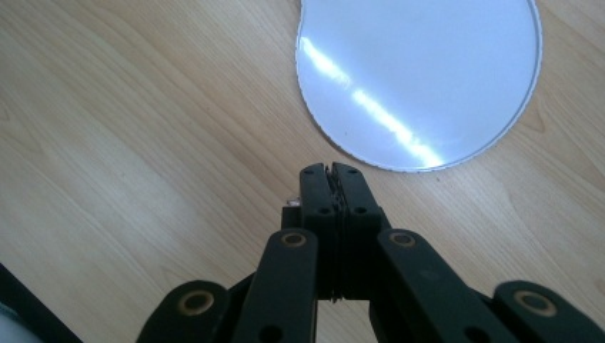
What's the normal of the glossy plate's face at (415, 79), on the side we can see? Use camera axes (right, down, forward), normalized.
x=-0.06, y=0.04, z=-1.00
